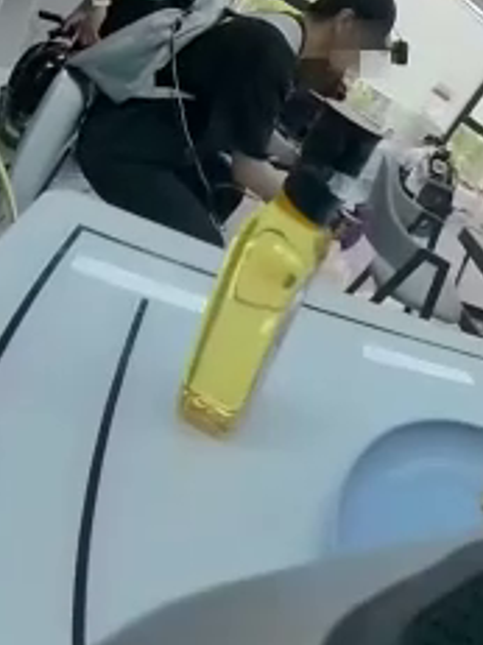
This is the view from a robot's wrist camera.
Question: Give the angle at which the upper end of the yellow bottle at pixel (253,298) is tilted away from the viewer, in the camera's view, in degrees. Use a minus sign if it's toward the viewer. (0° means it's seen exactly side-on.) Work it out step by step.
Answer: Ends: upper (317,178); lower (199,429)
Axis, lower to upper (right, down, forward): x=0.34, y=-0.76, z=-0.55
Result: -33

